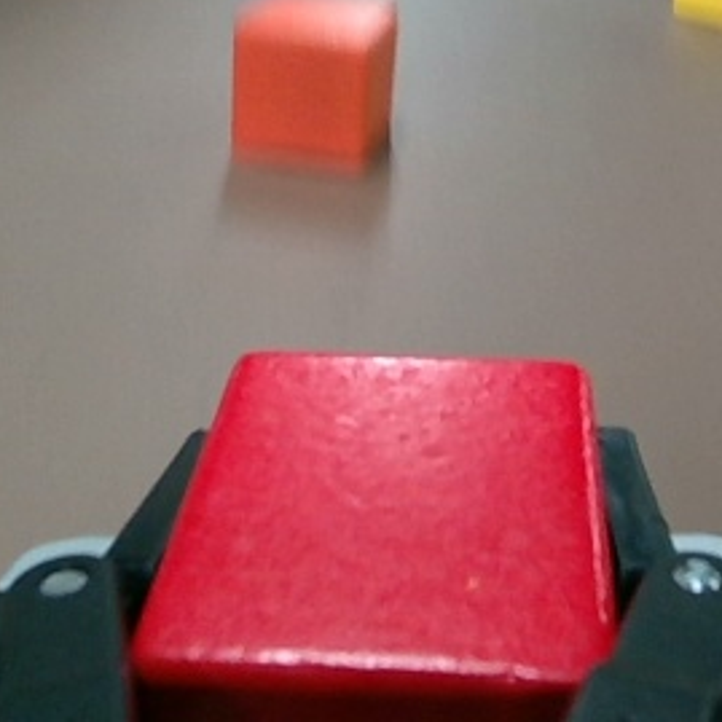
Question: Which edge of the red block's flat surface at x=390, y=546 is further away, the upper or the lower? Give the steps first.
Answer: Normal (right, down, forward): x=-0.01, y=-0.80, z=-0.60
Result: the upper edge

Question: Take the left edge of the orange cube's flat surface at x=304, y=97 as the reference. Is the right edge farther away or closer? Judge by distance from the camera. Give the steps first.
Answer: Normal (right, down, forward): x=-0.26, y=0.57, z=-0.78
Result: closer

